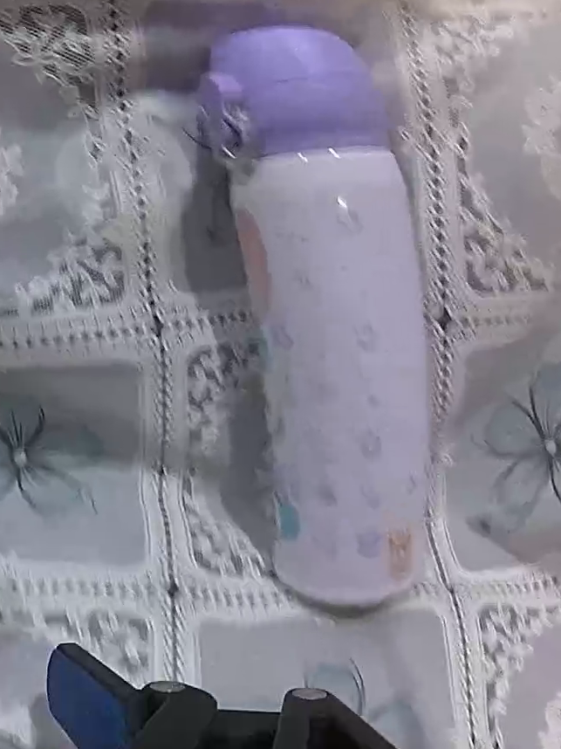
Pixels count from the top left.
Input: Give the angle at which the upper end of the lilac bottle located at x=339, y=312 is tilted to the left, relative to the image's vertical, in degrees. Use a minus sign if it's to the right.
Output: 7
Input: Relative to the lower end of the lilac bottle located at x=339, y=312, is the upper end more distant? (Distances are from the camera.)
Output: nope
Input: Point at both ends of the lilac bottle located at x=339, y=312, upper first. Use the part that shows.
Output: x=271, y=26 and x=346, y=606
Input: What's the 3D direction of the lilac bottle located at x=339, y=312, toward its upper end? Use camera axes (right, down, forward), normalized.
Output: x=-0.09, y=-0.97, z=-0.22
